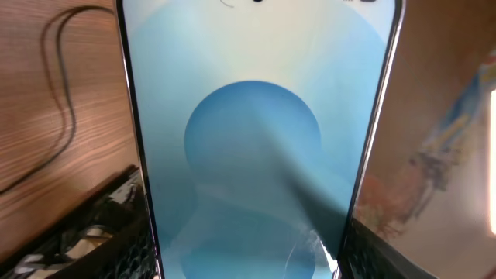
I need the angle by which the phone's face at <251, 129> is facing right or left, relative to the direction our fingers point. Left by 1 deg
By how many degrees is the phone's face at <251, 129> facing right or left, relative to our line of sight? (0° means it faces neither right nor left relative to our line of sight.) 0 deg
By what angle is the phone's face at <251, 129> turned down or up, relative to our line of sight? Down by 19 deg
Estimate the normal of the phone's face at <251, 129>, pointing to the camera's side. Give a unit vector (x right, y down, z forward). x=-0.01, y=0.36, z=-0.93
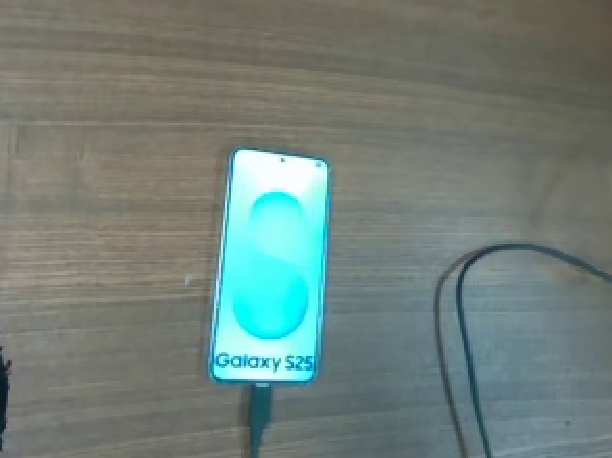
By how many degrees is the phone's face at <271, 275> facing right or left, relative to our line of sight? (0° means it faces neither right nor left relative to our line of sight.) Right by 18 deg
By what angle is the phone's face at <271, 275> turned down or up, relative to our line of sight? Up by 1 deg
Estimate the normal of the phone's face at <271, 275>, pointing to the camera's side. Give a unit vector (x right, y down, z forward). x=0.36, y=-0.08, z=-0.93
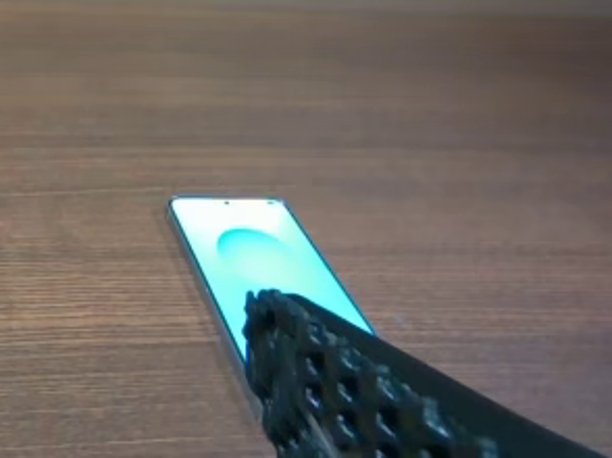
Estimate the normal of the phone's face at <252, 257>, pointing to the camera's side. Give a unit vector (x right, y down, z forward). x=0.31, y=-0.74, z=-0.60
